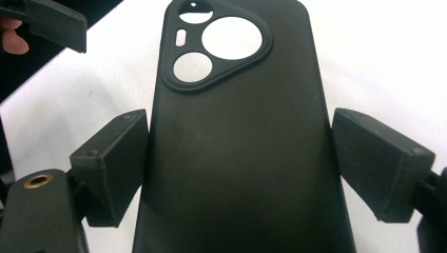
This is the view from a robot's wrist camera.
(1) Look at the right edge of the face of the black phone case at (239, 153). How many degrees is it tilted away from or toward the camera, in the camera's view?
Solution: 4 deg away
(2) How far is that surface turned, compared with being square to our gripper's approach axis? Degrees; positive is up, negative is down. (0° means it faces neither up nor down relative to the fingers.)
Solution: 40
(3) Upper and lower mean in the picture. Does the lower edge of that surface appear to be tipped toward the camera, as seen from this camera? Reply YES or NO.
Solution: YES
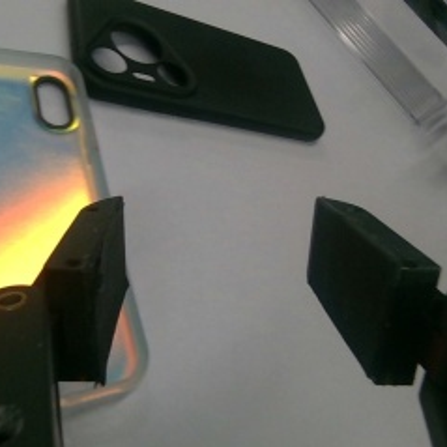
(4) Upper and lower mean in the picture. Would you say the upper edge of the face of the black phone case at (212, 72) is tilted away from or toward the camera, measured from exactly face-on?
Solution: away
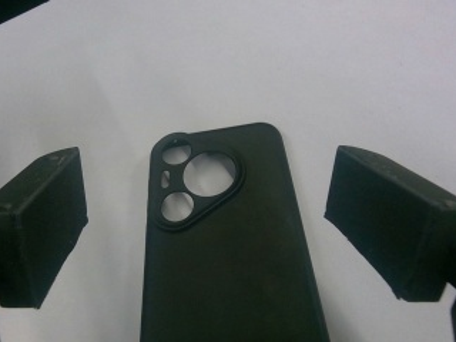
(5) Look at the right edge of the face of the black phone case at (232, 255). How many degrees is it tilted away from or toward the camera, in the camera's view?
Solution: 5 deg toward
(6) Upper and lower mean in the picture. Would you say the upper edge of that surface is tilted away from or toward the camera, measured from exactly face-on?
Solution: away
